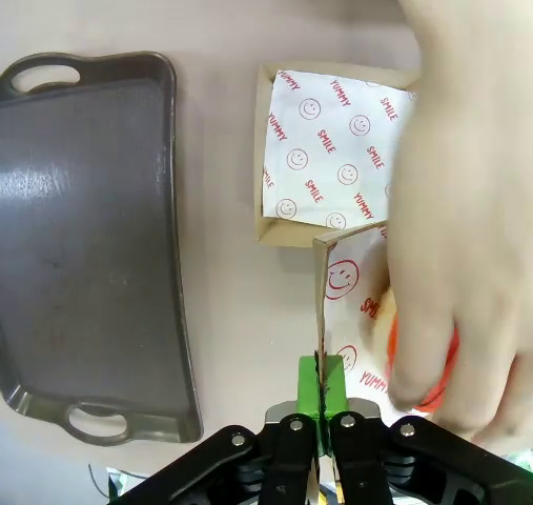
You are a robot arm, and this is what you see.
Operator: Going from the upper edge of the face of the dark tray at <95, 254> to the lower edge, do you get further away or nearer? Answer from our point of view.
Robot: Further away
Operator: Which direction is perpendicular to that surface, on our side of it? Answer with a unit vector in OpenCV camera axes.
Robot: x=-0.06, y=0.30, z=-0.95
